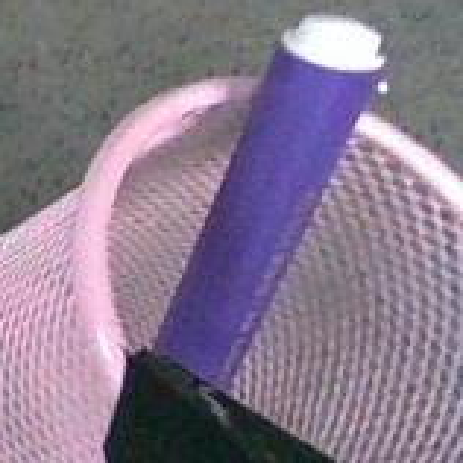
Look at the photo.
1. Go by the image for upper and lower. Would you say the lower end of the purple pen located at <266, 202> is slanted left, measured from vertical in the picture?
Yep.
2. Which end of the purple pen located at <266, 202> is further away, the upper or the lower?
Lower.
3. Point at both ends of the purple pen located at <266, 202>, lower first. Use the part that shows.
<188, 376> and <348, 18>
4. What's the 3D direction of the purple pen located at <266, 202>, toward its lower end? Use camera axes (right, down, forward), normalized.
(-0.34, 0.86, 0.38)
